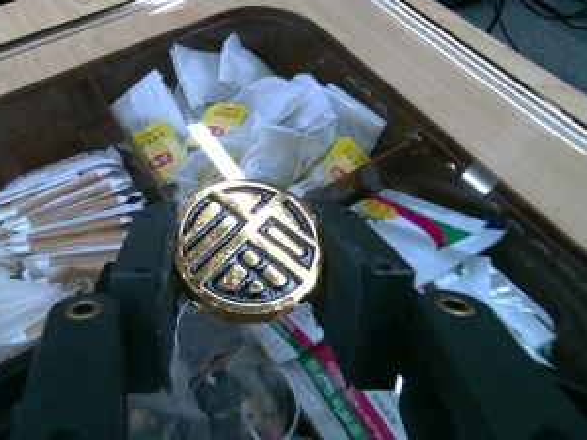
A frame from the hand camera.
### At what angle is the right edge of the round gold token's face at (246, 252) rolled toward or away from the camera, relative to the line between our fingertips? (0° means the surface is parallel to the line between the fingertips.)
toward by 3 degrees

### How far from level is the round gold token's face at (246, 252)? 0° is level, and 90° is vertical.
2 degrees

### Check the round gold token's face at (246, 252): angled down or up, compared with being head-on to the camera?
up

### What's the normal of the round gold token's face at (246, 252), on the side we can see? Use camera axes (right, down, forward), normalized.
(0.12, -0.51, -0.85)

